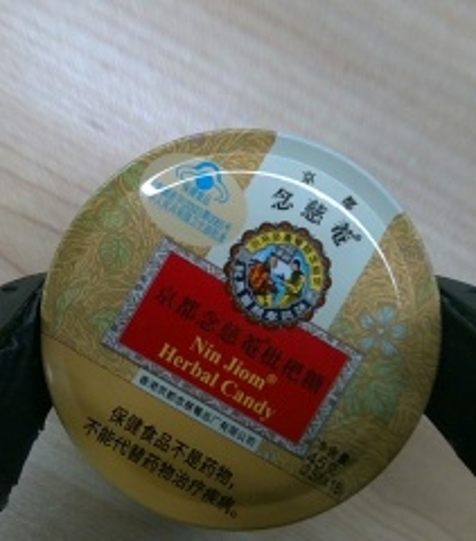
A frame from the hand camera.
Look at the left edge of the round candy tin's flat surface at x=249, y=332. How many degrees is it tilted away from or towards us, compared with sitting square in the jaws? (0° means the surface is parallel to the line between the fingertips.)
1° away

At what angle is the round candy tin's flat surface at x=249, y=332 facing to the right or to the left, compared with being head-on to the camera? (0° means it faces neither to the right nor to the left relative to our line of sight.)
6° right

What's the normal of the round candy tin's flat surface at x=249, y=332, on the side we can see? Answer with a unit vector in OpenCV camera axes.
x=0.08, y=0.06, z=-0.99

